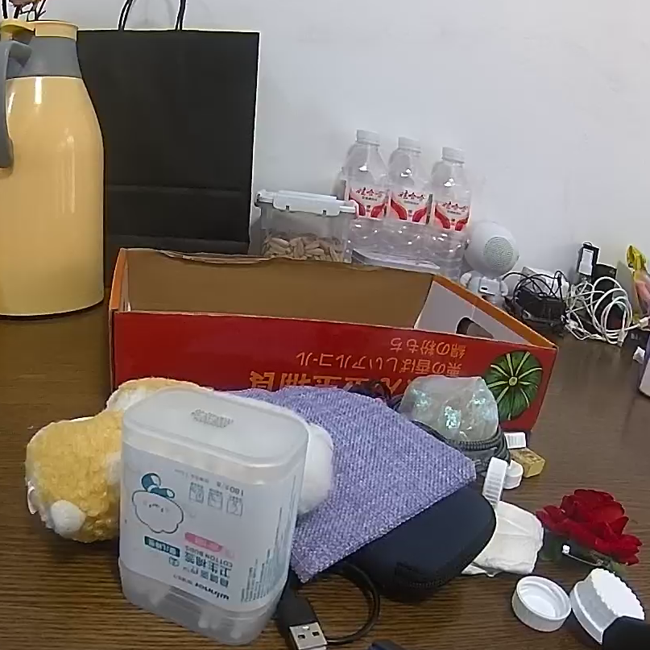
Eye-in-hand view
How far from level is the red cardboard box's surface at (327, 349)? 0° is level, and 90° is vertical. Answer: 88°
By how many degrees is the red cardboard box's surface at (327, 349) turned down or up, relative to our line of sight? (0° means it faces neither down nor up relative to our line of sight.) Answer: 23° down
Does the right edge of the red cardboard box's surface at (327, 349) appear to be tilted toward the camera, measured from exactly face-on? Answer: no
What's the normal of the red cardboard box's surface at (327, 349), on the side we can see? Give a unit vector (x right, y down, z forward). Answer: x=0.28, y=0.34, z=-0.90
